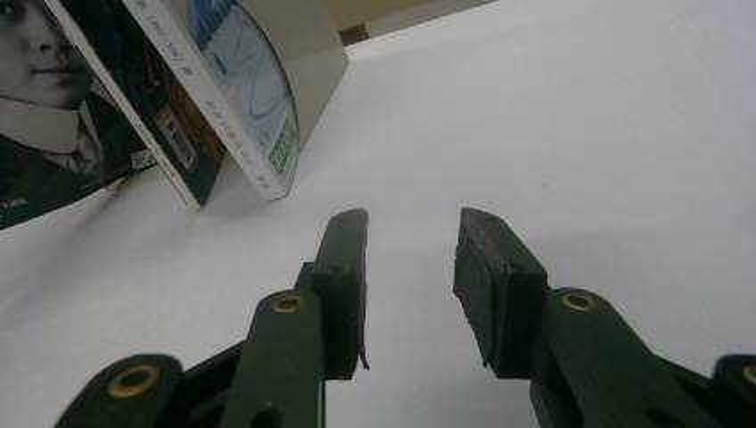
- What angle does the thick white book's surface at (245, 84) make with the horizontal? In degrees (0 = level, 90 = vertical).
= 89 deg
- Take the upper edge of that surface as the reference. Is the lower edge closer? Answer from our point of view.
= yes
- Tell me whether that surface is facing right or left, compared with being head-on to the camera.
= right
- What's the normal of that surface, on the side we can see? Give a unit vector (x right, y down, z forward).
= (0.94, -0.14, -0.30)
